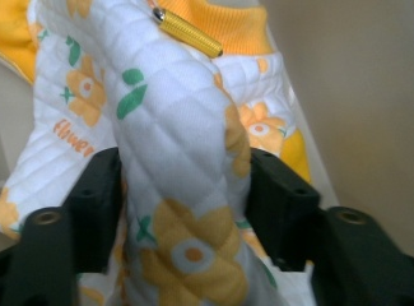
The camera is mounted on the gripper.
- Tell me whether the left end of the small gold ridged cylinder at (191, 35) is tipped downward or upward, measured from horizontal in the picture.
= Up.
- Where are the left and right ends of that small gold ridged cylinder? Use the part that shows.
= (159, 16) and (222, 53)
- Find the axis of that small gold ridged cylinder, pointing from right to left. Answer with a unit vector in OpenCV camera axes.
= x=-0.85, y=-0.48, z=-0.23
